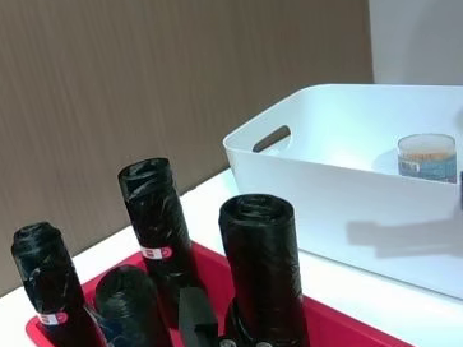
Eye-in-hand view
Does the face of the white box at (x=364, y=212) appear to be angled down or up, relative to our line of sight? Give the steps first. Normal (right, down, forward): [-0.60, 0.51, -0.62]
Result: down
